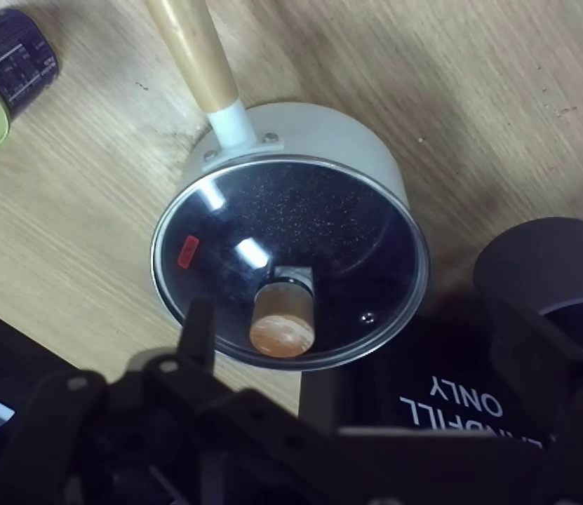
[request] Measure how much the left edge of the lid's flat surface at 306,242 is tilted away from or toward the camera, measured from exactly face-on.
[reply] 3° toward
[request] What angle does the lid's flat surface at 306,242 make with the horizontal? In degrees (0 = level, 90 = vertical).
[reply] 5°
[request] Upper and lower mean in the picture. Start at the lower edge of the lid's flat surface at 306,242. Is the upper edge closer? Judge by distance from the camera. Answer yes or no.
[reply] Yes
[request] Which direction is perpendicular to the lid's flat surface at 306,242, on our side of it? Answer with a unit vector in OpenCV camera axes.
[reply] x=0.02, y=0.67, z=-0.74
